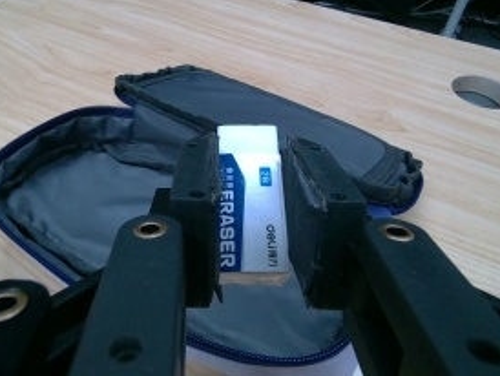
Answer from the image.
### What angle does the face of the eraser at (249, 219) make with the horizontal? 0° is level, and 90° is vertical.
17°

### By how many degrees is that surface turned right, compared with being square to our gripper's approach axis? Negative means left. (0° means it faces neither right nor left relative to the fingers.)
-1

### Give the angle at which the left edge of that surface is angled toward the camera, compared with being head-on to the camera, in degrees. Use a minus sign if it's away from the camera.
4

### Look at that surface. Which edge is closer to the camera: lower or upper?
lower

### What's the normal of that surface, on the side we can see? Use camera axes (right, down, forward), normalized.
(0.06, -0.39, -0.92)

